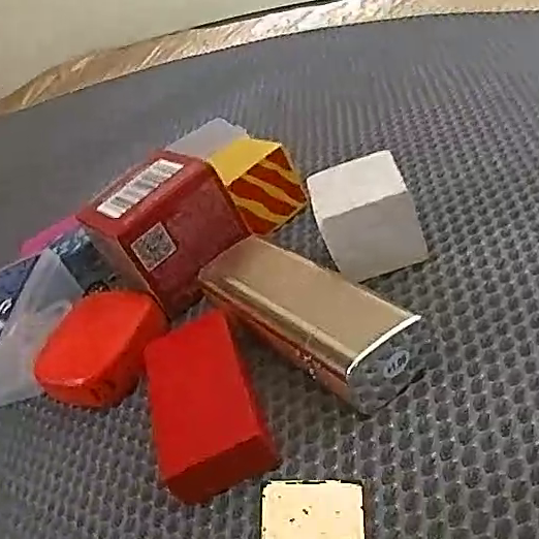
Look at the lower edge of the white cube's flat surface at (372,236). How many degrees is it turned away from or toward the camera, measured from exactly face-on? 33° away
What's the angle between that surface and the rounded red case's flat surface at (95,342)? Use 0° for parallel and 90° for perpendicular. 86°
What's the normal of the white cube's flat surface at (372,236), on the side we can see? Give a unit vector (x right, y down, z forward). [0.06, 0.57, -0.82]
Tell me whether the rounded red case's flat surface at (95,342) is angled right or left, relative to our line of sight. Left
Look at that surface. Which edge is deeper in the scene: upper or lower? Upper
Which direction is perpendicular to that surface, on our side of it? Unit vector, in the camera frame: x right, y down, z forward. [-0.37, -0.70, -0.61]
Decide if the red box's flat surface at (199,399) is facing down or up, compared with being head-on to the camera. Up
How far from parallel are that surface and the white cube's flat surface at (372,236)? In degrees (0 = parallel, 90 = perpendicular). 87°
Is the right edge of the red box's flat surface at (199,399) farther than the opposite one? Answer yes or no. No
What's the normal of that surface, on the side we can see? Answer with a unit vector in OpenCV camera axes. [-0.37, -0.72, -0.59]
